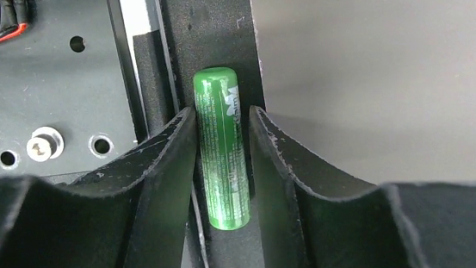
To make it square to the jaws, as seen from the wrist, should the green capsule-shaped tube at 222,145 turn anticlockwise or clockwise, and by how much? Turn it 7 deg clockwise.
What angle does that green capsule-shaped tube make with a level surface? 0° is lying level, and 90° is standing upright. 2 deg.
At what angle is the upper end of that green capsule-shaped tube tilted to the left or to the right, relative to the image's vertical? 5 deg to the left.
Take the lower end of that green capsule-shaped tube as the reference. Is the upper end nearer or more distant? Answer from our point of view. Nearer.
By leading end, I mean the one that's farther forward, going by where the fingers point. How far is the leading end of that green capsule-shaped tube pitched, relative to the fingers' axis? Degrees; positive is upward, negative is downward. 48
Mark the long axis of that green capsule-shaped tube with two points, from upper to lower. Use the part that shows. 214,67 and 230,230
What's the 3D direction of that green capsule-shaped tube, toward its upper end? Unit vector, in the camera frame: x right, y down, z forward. [-0.08, -0.94, -0.33]
